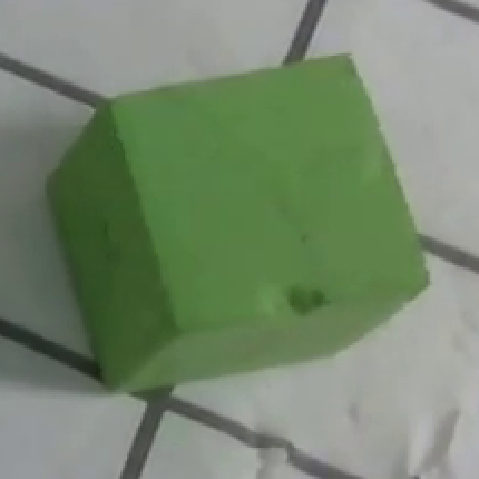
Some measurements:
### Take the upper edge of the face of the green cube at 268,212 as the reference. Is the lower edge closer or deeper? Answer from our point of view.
Closer.

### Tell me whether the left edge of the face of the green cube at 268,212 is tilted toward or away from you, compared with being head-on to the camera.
Toward.

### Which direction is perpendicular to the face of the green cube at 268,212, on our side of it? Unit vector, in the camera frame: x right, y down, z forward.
x=0.30, y=-0.30, z=-0.91

